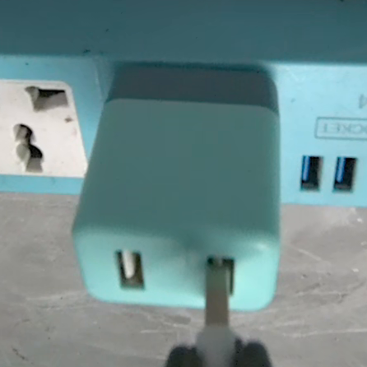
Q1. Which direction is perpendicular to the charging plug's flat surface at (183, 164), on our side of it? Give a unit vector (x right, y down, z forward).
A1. x=-0.04, y=-0.58, z=-0.81

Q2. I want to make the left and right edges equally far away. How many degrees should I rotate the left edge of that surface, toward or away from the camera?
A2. turn it toward the camera by 3°

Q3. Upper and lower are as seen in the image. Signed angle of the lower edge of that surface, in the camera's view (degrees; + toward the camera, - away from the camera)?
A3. 37

